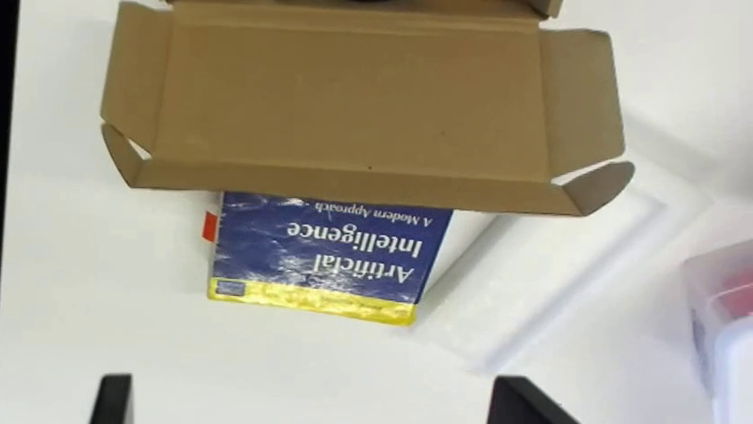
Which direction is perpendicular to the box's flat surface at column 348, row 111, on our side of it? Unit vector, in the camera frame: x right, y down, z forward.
[0.22, -0.49, -0.85]
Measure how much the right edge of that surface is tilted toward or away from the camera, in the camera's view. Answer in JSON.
{"direction": "away", "degrees": 12}
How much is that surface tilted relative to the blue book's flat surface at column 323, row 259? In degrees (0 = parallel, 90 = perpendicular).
62°
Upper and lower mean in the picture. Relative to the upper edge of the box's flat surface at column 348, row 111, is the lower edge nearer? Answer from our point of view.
yes
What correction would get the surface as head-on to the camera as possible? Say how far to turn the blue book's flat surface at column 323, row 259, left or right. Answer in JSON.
{"turn": "left", "degrees": 5}
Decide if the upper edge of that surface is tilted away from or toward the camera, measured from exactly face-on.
toward
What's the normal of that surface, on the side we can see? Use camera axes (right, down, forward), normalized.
[0.13, 0.54, -0.83]
